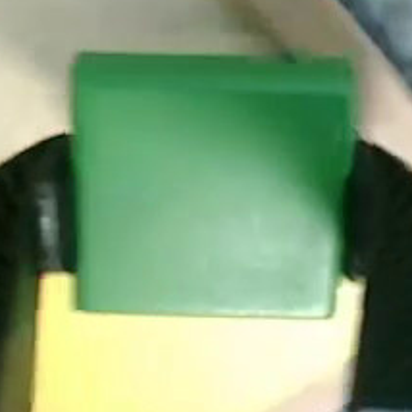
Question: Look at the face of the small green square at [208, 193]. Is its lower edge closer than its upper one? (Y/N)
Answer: N

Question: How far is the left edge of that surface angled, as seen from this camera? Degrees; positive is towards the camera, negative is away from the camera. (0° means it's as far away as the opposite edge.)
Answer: -1

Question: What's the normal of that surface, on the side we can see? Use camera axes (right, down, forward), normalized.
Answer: [-0.02, 0.47, -0.88]

